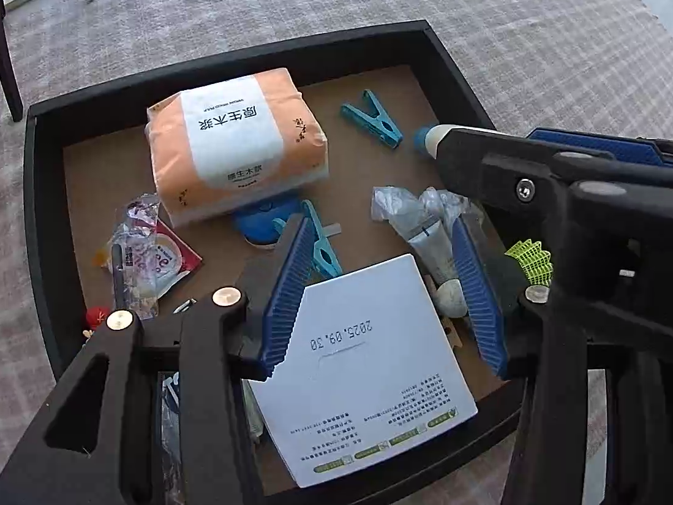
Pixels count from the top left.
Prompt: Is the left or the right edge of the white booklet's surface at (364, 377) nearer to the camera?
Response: Left.

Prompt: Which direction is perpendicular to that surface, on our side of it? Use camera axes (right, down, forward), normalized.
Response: (0.15, -0.19, -0.97)

